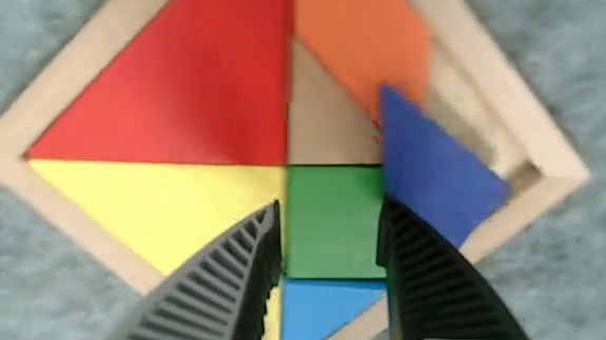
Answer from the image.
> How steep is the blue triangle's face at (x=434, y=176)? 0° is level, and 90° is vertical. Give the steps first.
Normal (right, down, forward): x=-0.06, y=0.51, z=-0.86
Up: x=-0.06, y=0.50, z=-0.86
Result: 1°
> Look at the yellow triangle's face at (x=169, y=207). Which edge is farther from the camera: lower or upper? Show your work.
Normal (right, down, forward): x=-0.05, y=0.47, z=-0.88
Result: lower
